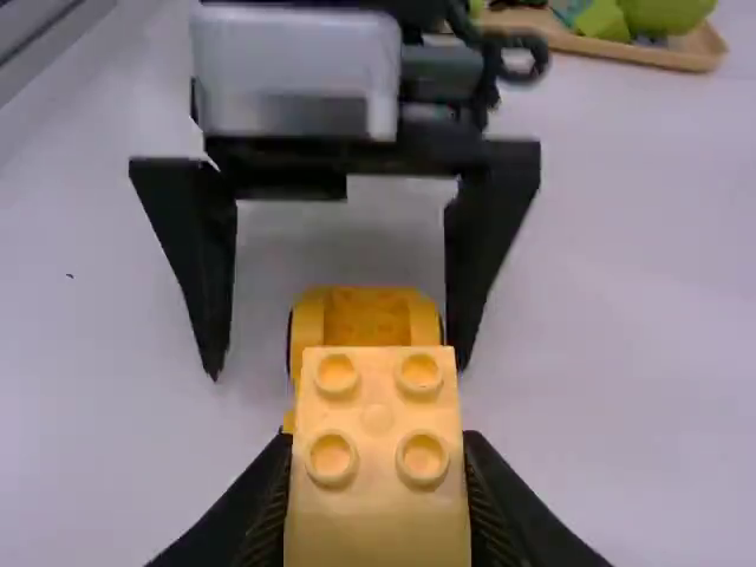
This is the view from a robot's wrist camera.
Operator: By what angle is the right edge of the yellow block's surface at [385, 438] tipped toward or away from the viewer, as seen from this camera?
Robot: 0°
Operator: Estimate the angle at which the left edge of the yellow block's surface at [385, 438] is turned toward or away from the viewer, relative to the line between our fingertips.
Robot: 0°
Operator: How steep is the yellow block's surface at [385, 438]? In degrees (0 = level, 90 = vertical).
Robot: 7°
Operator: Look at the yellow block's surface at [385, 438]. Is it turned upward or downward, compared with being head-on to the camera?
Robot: Up
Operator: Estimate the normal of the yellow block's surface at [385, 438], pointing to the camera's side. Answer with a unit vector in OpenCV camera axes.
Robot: x=-0.02, y=-0.56, z=-0.83
